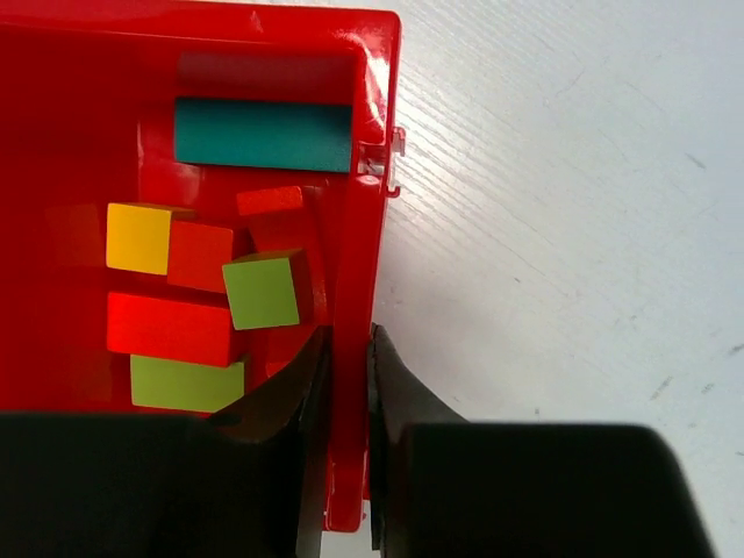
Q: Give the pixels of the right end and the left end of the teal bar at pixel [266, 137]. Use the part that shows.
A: [351, 143] and [174, 130]
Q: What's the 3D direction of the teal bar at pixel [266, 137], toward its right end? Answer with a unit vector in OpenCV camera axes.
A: (1.00, 0.09, -0.03)
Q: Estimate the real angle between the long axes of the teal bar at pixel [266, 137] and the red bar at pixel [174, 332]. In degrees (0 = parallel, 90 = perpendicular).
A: 2 degrees.
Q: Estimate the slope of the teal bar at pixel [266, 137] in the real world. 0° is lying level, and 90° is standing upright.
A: 6 degrees.
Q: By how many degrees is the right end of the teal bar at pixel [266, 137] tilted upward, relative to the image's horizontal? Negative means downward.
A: -4
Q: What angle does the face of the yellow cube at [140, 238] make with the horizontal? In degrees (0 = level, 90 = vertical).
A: 4 degrees.
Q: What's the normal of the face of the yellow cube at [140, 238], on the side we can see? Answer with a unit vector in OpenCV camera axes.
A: (-0.01, 0.18, -0.98)
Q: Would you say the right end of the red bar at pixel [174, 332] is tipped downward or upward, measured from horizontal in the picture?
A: Downward.
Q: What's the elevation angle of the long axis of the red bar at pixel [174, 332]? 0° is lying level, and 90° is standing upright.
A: 7 degrees.
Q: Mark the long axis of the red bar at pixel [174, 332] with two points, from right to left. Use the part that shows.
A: [240, 341] and [102, 321]
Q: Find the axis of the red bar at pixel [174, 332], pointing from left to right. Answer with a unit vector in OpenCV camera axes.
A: (0.99, 0.13, -0.04)
